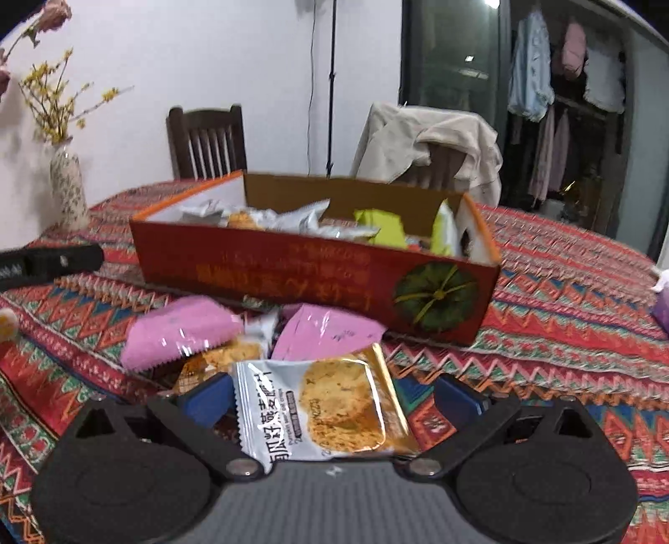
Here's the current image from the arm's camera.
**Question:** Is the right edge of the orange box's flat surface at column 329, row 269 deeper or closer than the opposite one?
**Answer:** Closer.

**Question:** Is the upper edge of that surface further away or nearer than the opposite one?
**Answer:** Nearer.

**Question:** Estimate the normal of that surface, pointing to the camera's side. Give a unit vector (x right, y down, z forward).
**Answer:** (-0.27, 0.47, -0.84)

